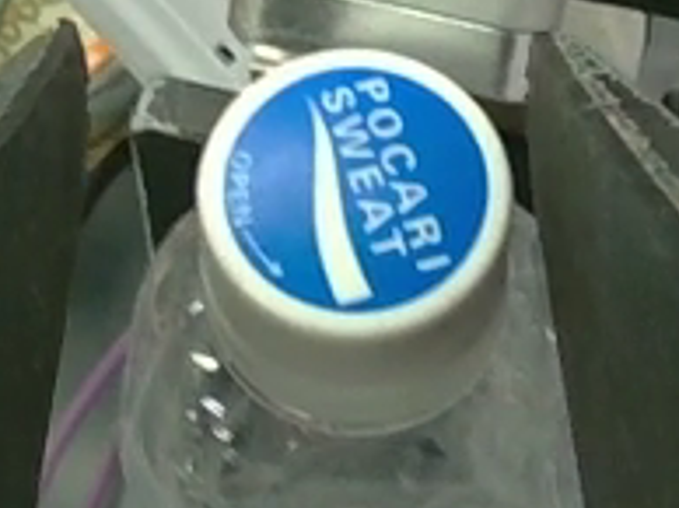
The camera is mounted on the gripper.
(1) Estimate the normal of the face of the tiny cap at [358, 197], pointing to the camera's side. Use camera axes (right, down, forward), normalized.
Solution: (-0.02, -0.36, -0.93)
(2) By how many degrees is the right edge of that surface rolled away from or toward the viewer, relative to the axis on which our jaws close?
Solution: 2 degrees toward
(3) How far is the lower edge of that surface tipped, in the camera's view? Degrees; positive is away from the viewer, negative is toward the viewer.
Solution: -23
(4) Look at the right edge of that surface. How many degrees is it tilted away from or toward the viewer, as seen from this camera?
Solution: 1 degree toward
